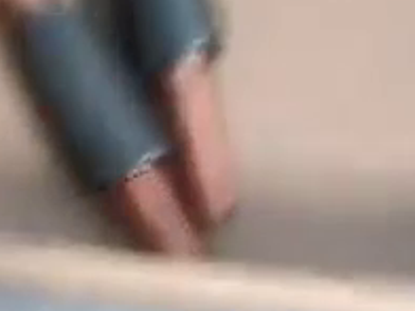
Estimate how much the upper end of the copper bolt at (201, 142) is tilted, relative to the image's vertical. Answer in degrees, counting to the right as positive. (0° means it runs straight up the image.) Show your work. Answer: Ends: upper (184, 56); lower (217, 225)
Result: -11
